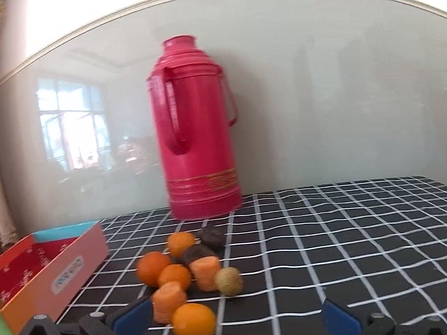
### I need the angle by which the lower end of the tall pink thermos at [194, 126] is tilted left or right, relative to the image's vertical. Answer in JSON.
{"direction": "right", "degrees": 7}

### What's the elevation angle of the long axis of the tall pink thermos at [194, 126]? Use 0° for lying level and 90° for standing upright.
87 degrees

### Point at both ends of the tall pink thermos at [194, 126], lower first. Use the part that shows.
[207, 218] and [184, 34]

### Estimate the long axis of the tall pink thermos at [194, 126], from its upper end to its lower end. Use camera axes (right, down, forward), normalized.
(0.12, 0.98, 0.15)

